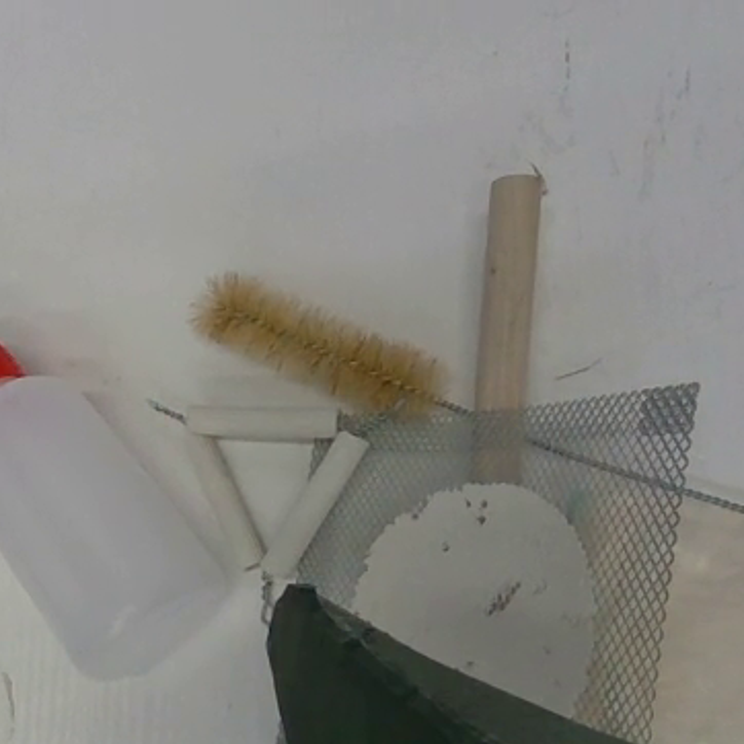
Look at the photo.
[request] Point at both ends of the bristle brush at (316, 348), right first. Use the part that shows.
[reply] (439, 401) and (199, 297)
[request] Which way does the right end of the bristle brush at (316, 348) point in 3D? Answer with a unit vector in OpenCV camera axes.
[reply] [0.87, 0.41, -0.27]
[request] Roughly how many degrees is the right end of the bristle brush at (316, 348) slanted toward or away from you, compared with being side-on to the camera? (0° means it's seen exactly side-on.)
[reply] Toward by 20°.
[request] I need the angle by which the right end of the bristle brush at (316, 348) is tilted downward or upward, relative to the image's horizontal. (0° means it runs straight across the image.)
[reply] Down by 23°.
